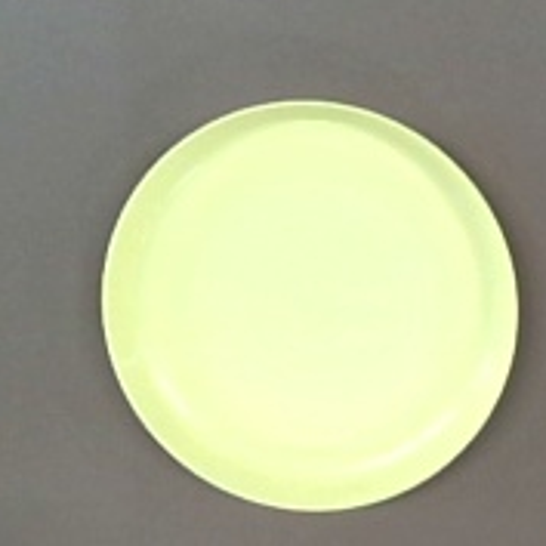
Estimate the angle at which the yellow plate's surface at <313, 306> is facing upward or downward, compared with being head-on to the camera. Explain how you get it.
Normal (right, down, forward): x=-0.15, y=0.13, z=-0.98
Result: 9 degrees down
